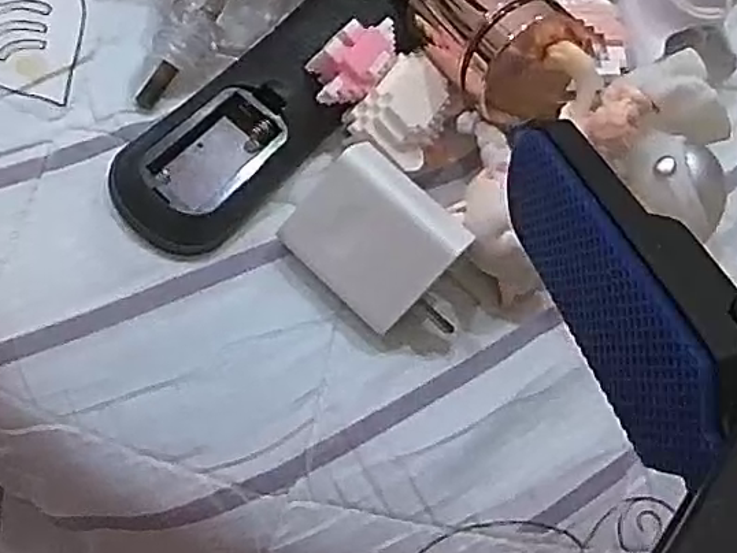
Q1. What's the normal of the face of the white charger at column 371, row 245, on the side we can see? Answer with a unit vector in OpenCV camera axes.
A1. (-0.36, 0.23, -0.90)

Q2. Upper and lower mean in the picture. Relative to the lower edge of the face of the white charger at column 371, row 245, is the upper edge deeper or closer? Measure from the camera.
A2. closer

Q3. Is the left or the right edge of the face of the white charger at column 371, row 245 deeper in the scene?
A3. left

